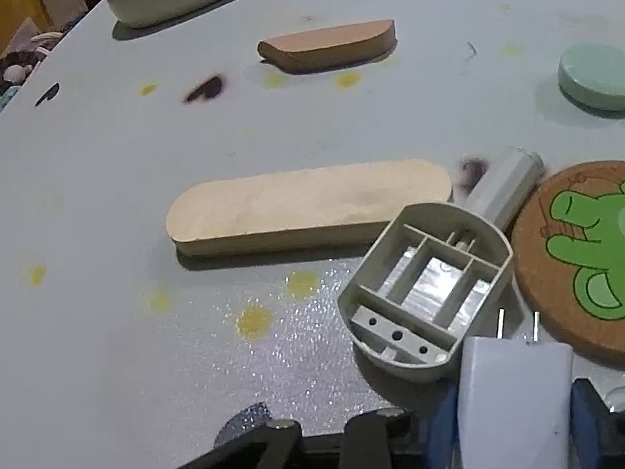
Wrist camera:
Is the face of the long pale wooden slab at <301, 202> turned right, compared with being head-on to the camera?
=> no
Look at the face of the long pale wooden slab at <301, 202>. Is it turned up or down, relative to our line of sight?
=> up
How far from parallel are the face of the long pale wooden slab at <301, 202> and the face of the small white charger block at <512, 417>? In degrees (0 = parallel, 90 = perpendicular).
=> 7 degrees
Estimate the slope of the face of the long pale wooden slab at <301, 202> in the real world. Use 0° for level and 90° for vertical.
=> 0 degrees
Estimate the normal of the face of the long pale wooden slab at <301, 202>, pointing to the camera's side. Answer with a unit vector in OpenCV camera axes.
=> x=-0.29, y=-0.59, z=-0.75
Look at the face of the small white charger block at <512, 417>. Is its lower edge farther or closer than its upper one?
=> closer
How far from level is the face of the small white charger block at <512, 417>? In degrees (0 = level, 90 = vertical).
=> 8 degrees
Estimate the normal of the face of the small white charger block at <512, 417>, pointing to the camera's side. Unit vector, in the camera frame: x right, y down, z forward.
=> x=-0.27, y=-0.49, z=-0.83
